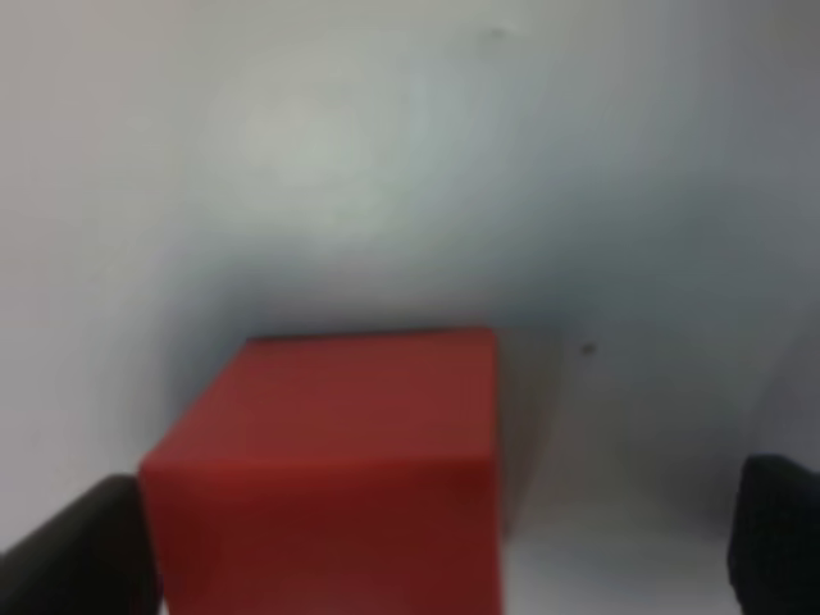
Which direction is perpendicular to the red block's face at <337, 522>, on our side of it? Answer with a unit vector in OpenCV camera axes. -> [-0.09, 0.33, -0.94]
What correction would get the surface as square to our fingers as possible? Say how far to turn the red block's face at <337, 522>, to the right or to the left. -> turn it 7° right
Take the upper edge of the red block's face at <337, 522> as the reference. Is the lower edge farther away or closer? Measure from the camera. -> farther away
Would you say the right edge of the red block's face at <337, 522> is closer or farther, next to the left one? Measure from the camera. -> closer
